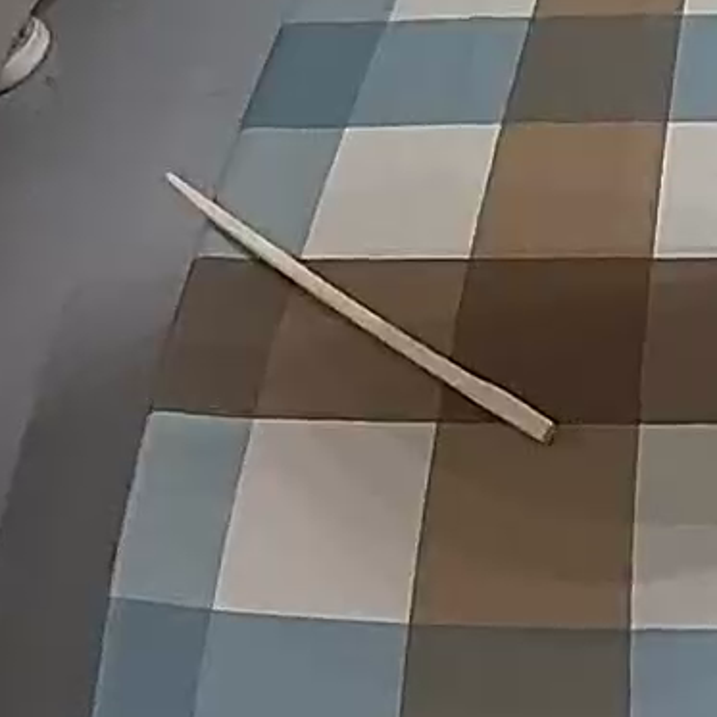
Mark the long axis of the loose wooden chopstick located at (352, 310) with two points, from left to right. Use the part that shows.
(162, 177) and (550, 435)
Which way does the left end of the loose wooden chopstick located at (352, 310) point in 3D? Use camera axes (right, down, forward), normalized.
[-0.69, -0.43, 0.59]
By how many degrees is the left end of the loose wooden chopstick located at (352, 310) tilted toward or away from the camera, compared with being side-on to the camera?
39 deg away
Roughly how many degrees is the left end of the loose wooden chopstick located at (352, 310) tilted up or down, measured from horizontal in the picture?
34 deg up
